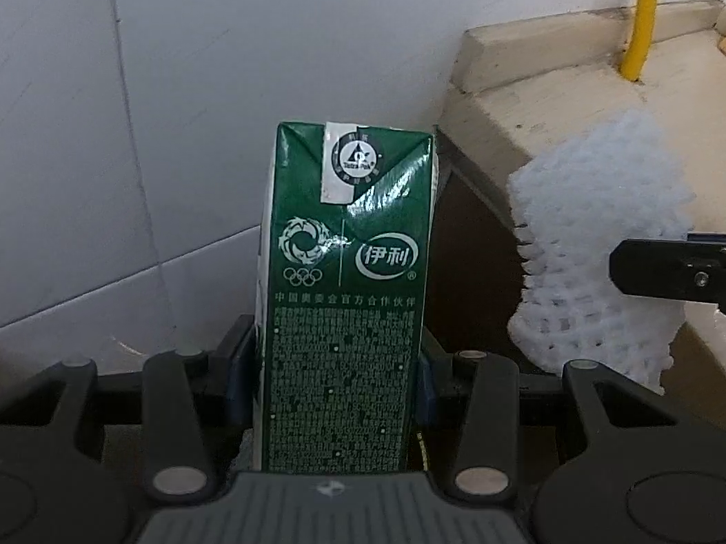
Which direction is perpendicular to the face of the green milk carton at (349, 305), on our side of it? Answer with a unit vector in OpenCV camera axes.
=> (0.10, 0.08, -0.99)
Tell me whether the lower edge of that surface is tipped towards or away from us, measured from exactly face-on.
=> Away
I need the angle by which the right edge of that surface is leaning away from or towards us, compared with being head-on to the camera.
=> 4 deg away
